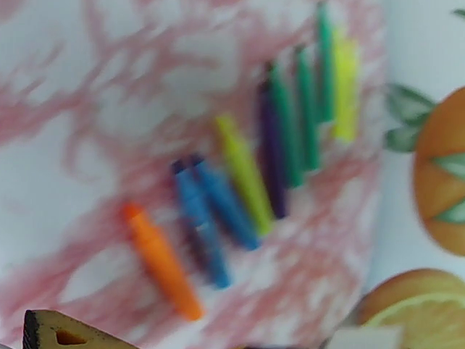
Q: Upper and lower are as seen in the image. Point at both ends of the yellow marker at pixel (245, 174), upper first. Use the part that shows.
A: (219, 116) and (269, 232)
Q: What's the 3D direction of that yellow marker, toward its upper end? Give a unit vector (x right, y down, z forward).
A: x=-0.35, y=-0.70, z=-0.62
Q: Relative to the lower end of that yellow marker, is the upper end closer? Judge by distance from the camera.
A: Yep
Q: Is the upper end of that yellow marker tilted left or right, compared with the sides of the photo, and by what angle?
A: 23° left
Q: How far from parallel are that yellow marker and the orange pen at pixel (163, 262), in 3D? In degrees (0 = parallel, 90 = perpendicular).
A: 2°
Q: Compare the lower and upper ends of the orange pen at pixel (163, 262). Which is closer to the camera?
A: Upper
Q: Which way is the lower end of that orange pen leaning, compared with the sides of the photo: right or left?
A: Right
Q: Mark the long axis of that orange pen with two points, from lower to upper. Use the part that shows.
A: (197, 320) and (127, 202)
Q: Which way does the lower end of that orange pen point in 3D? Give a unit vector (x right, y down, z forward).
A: x=0.33, y=0.71, z=0.62
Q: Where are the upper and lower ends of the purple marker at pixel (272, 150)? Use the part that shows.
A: (261, 81) and (279, 218)
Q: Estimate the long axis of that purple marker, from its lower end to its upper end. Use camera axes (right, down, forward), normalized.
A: x=-0.16, y=-0.90, z=-0.40
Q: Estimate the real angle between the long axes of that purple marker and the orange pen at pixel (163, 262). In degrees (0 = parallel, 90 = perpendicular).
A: 20°
